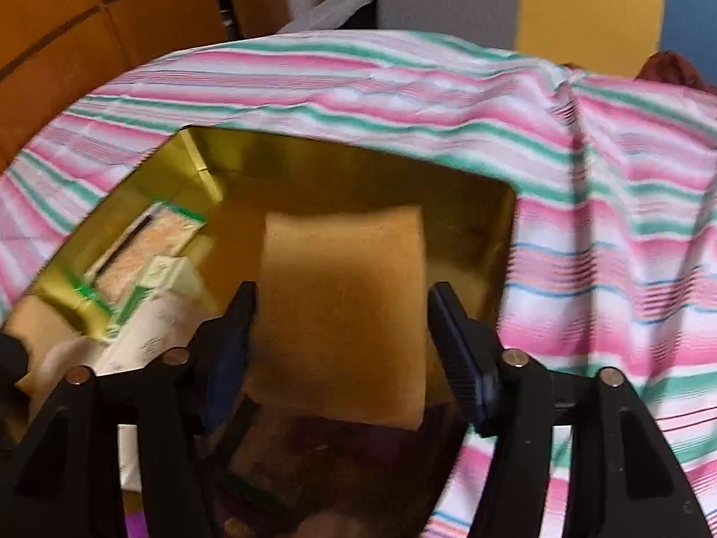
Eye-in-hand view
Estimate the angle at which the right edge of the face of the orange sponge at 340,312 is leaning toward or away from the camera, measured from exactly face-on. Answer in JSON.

{"direction": "toward", "degrees": 6}

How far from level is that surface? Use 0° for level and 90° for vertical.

14°

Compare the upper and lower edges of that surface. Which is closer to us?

The lower edge

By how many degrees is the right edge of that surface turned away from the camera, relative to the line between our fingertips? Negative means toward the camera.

-6

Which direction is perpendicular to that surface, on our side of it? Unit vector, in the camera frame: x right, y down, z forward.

(-0.06, -0.31, -0.95)

